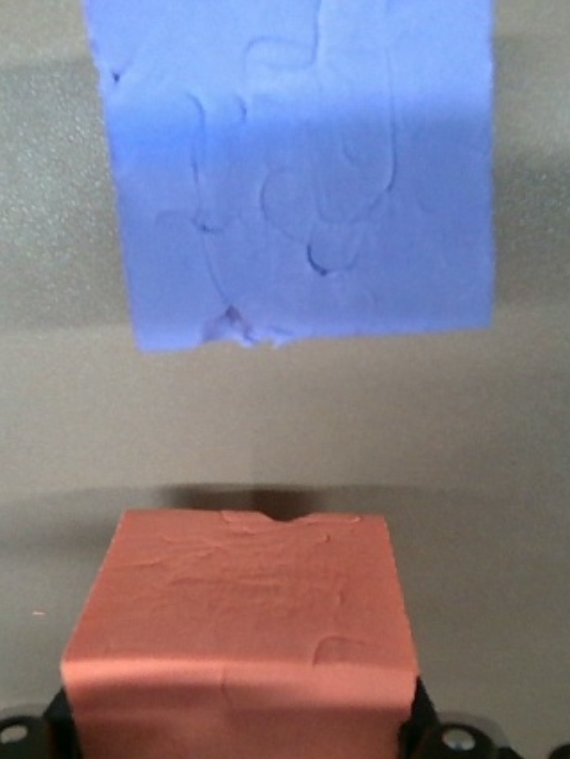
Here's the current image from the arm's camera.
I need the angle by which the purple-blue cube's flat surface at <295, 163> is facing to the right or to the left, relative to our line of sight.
Right by 2°.
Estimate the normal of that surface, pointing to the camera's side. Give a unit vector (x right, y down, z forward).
[0.02, 0.23, -0.97]
